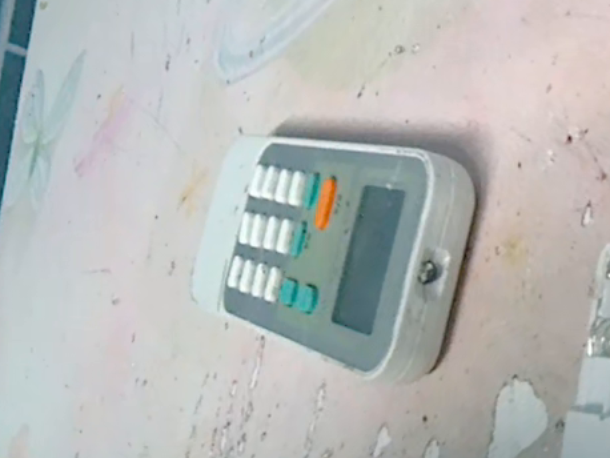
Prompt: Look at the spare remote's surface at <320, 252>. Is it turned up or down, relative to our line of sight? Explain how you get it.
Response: Normal (right, down, forward): [-0.88, -0.24, -0.42]
Result: Up.

